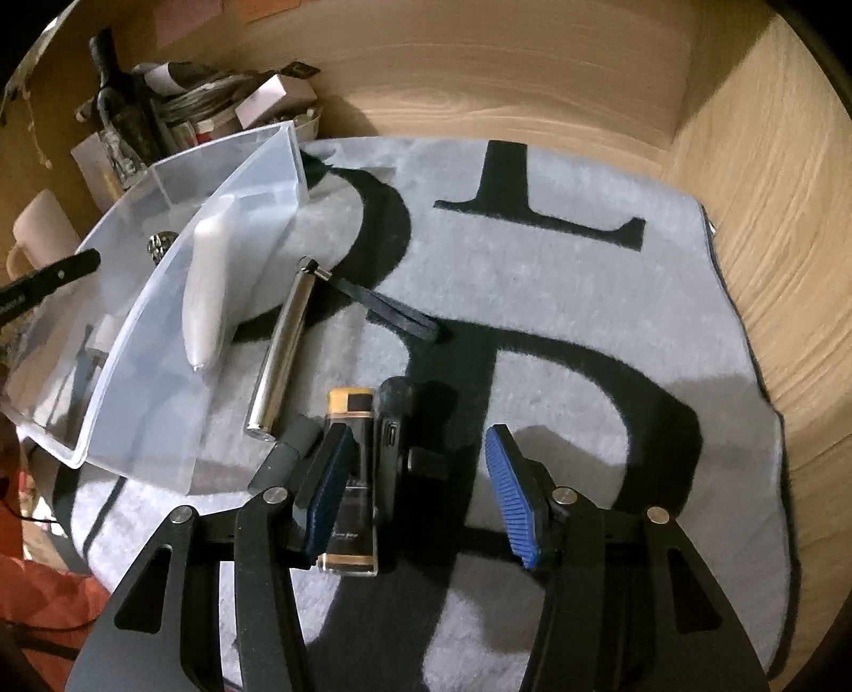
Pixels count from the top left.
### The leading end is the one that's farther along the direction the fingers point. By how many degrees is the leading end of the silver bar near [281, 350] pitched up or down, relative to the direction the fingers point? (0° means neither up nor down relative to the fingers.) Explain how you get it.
Ends: upper [311, 264]; lower [259, 438]
Axis, lower to upper (right, down, forward): x=0.04, y=-0.83, z=0.55
Fingers: x=-0.03, y=-0.24, z=0.97
Result: Up by 43 deg.

